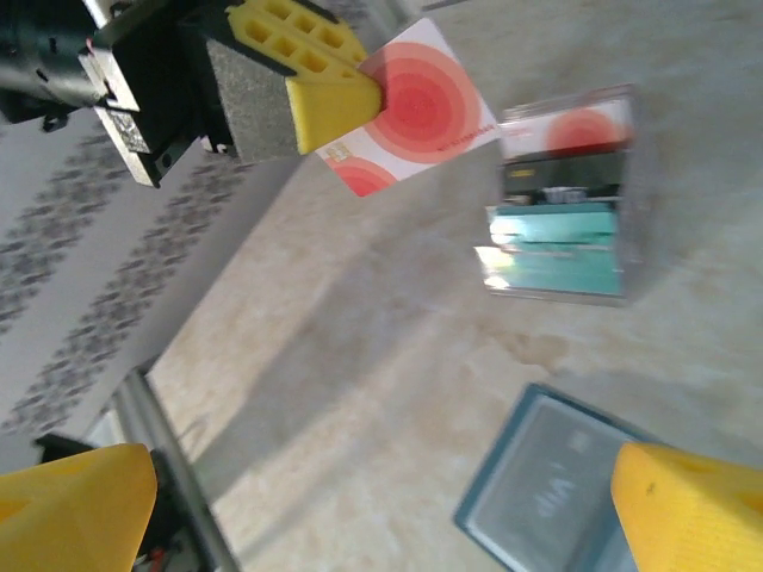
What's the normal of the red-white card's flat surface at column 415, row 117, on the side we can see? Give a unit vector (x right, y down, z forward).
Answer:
(-0.33, 0.74, -0.59)
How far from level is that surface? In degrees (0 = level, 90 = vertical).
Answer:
78 deg
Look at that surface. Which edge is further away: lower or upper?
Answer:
lower
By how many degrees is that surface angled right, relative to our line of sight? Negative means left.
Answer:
-19
